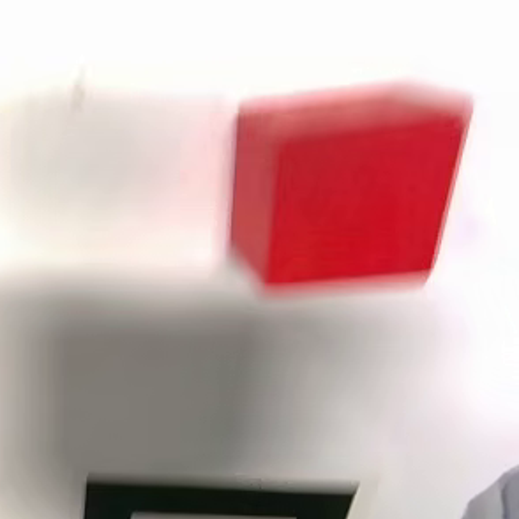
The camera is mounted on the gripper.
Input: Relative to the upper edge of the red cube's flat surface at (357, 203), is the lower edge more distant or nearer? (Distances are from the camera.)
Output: More distant
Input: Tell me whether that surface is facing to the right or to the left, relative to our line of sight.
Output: To the right
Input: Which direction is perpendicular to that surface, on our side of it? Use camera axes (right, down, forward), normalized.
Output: [0.24, 0.25, -0.94]
